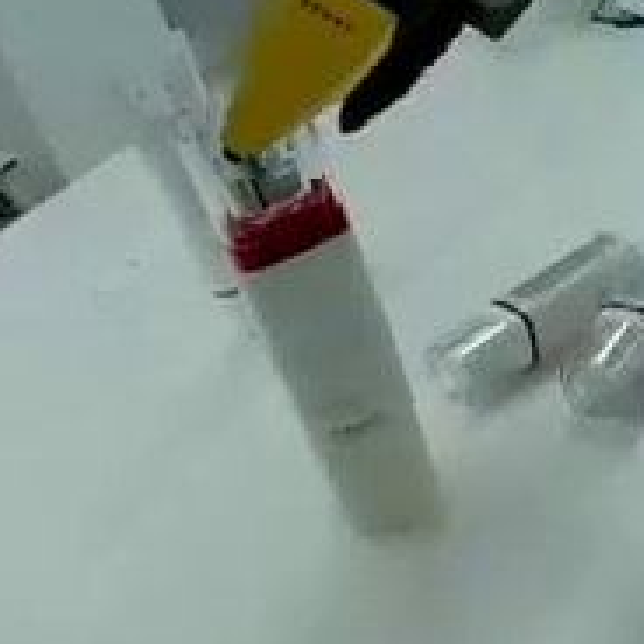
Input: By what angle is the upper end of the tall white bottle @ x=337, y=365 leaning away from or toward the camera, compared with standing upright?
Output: 5° away
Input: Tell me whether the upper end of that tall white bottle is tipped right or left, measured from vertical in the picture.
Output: left
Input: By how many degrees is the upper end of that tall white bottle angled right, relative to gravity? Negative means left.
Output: 1
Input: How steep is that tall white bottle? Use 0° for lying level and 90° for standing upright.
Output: 85°
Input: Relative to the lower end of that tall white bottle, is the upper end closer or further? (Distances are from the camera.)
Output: closer
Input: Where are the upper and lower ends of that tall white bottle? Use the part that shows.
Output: x=272, y=194 and x=402, y=536
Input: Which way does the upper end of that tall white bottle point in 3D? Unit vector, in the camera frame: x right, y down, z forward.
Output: x=-0.33, y=-0.87, z=-0.38
